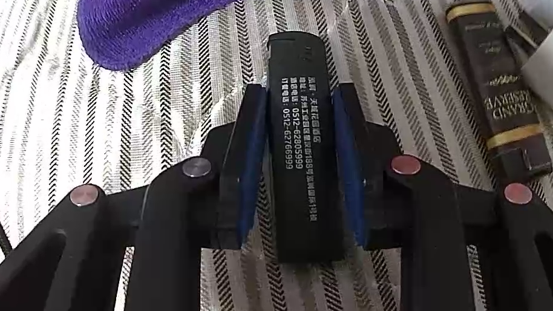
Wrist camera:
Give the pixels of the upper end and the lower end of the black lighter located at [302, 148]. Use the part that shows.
[295, 31] and [309, 264]

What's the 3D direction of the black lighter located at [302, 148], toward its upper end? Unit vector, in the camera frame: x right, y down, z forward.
[-0.03, -0.99, 0.16]

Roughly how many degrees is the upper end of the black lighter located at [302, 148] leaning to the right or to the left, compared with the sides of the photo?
Left by 3 degrees.

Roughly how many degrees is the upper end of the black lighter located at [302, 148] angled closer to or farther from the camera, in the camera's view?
Farther by 11 degrees.

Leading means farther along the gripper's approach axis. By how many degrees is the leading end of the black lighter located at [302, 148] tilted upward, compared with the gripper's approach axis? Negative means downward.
42

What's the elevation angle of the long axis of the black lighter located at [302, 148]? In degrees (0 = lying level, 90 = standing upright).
6 degrees.

